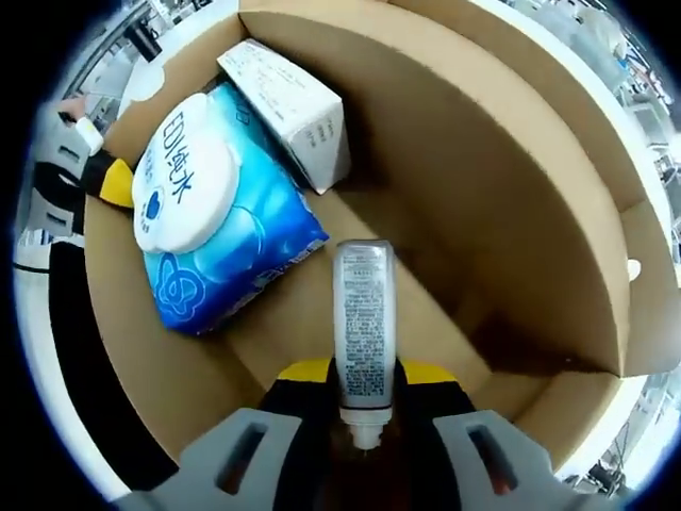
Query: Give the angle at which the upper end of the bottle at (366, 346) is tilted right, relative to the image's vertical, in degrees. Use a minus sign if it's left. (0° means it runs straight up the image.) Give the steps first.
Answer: Ends: upper (364, 240); lower (366, 449)
Result: 0
